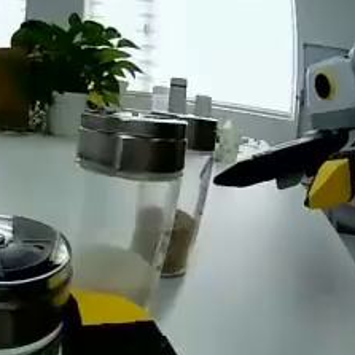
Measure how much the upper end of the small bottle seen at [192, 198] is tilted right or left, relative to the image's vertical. right by 13 degrees
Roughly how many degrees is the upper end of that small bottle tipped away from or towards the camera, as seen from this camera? towards by 16 degrees
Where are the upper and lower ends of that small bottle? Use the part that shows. [206, 117] and [170, 277]
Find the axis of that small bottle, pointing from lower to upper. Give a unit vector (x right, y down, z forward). x=0.18, y=-0.96, z=-0.21
